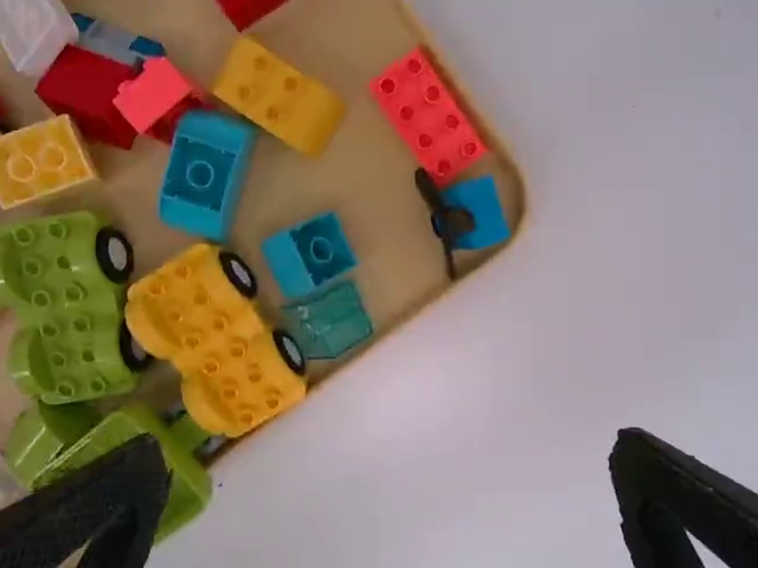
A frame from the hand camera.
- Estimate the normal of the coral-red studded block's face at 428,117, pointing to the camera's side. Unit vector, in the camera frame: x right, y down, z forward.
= x=-0.04, y=0.15, z=-0.99
